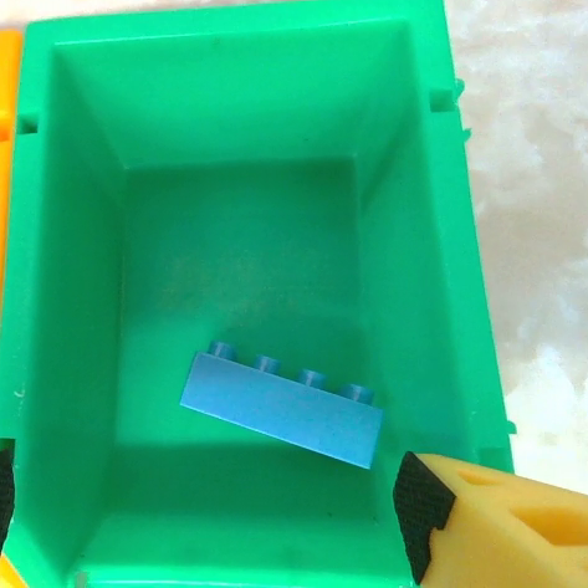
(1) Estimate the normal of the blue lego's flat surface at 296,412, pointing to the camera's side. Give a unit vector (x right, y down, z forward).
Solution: [0.07, -0.22, -0.97]
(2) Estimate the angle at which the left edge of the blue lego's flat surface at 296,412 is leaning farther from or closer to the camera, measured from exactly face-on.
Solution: closer to the camera by 4°
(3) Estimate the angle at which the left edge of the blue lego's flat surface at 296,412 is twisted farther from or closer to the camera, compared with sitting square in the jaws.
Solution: farther from the camera by 7°
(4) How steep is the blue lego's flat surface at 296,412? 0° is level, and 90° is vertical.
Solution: 0°
